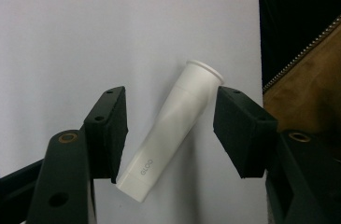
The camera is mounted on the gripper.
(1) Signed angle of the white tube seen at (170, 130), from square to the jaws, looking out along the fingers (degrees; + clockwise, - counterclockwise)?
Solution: 32
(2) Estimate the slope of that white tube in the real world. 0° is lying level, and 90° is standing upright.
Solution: 2°
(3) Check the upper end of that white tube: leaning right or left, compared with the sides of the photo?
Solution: Right
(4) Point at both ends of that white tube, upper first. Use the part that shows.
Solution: (209, 66) and (129, 195)
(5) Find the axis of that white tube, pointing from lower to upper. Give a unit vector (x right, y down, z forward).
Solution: x=0.52, y=-0.85, z=-0.02
